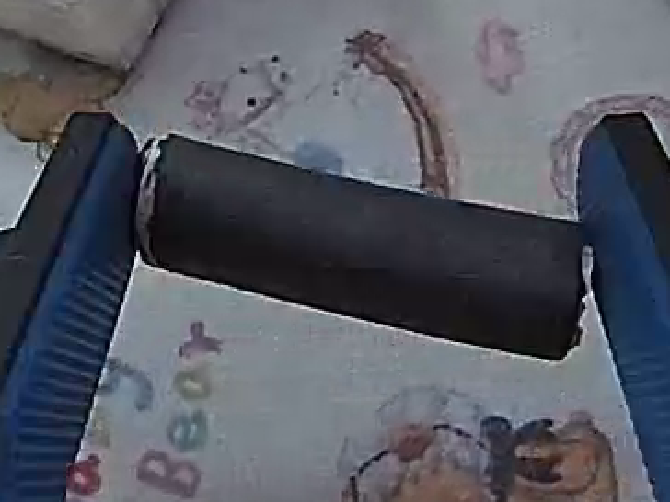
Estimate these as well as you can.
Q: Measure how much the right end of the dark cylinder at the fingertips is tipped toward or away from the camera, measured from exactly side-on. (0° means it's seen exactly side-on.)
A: 6 deg toward
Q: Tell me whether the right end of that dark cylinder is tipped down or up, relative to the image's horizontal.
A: Down
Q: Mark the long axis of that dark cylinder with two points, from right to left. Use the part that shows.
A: [588, 305] and [134, 190]
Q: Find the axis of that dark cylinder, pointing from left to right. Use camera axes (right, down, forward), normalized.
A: x=0.96, y=0.25, z=-0.13
